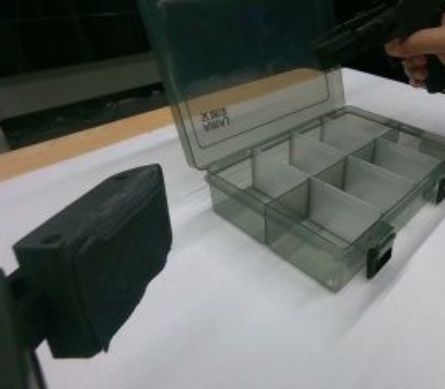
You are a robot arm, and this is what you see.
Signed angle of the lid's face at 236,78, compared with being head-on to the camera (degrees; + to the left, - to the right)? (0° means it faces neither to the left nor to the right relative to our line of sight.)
-31

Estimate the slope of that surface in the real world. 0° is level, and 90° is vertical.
66 deg

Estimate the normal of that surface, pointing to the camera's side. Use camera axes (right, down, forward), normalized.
x=0.48, y=0.08, z=-0.88

